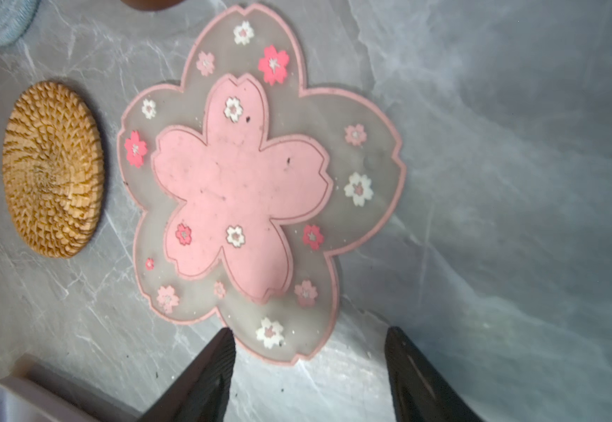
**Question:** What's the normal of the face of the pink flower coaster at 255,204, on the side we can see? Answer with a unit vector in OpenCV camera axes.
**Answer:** x=-0.32, y=0.07, z=-0.95

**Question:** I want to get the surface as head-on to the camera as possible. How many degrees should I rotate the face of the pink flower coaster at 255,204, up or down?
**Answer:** Turn it 3° up.

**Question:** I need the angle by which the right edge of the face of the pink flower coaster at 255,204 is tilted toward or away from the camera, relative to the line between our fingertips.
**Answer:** 17° toward.

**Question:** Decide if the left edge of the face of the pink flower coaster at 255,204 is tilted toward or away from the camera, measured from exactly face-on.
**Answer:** Away.

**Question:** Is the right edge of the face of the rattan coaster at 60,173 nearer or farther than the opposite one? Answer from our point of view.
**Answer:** Nearer.

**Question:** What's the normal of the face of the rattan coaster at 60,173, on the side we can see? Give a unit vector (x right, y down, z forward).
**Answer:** x=-0.35, y=0.07, z=-0.93

